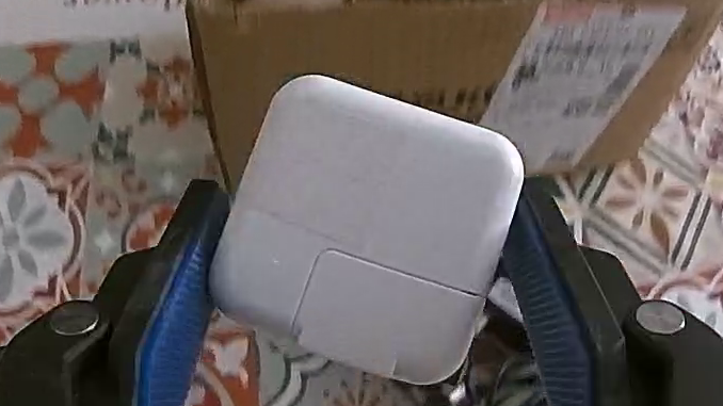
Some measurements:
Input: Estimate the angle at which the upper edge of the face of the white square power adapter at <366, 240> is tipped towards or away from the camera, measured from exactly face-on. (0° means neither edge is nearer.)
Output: 0 degrees.
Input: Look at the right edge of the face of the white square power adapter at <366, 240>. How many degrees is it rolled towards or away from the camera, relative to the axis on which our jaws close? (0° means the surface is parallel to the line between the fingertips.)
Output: 1 degree towards.
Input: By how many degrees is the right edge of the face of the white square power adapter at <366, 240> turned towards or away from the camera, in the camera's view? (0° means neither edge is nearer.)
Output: 0 degrees.
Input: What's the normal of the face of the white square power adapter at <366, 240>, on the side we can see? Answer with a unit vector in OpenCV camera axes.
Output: (-0.01, -0.06, -1.00)
